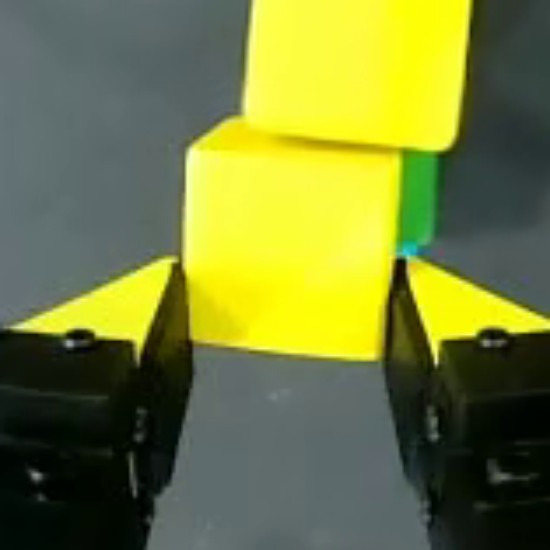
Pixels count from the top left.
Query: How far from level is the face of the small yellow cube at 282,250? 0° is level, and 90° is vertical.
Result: 5°
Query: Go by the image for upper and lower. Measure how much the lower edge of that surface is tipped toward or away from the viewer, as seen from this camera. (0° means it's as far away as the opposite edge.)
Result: 20° away
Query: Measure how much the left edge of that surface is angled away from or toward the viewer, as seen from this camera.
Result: 4° away
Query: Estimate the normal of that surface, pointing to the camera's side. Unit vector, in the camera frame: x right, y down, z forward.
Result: x=-0.08, y=0.37, z=-0.92
